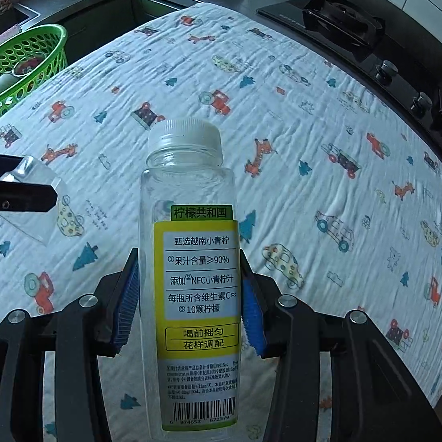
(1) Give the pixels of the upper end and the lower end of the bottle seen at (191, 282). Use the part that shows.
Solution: (186, 119) and (194, 441)
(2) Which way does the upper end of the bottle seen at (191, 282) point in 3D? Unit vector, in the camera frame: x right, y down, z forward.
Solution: [-0.06, -0.98, 0.21]
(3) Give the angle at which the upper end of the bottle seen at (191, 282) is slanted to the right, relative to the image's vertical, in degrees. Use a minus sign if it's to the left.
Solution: -1
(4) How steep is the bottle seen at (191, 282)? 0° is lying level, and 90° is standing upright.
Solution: 7 deg
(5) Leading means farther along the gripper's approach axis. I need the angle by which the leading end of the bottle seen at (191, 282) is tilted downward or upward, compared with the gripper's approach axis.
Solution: 56 deg upward
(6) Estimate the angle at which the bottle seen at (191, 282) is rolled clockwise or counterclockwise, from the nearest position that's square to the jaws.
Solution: 2 deg counterclockwise
